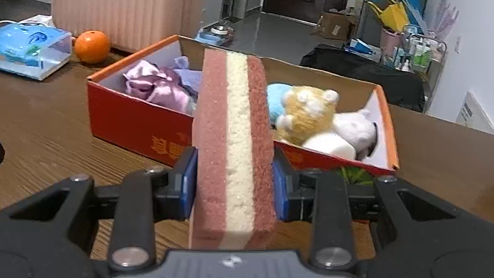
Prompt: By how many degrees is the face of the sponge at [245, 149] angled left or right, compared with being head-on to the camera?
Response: 9° right

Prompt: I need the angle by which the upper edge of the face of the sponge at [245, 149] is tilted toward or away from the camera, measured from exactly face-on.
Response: 36° away

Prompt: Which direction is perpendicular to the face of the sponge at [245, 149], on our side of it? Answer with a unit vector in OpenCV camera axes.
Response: [0.13, -0.61, -0.78]

